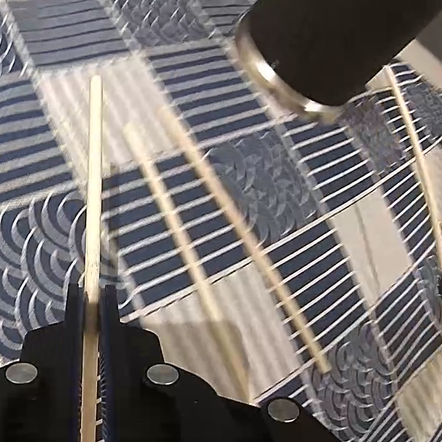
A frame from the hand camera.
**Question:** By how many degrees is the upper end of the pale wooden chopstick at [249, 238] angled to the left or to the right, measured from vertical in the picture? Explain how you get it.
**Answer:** Ends: upper [159, 108]; lower [327, 373]
Result: left by 32°

